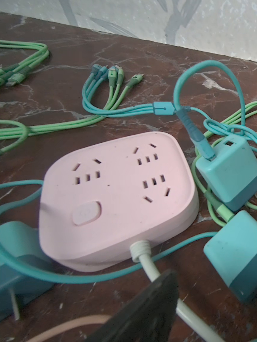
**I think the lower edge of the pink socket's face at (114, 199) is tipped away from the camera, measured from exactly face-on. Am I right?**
no

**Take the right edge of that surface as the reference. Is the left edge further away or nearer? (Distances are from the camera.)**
further away

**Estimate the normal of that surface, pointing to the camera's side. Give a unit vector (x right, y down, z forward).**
(-0.33, -0.64, -0.69)

